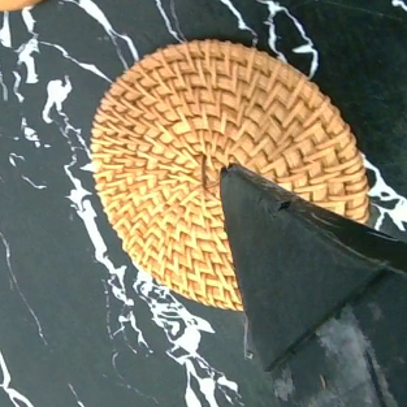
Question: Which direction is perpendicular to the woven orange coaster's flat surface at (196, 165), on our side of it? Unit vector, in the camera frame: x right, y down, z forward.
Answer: x=-0.27, y=0.41, z=-0.87

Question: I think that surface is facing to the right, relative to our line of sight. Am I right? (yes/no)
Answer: no

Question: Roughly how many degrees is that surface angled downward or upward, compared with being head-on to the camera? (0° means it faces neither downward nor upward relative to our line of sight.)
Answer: down by 21°

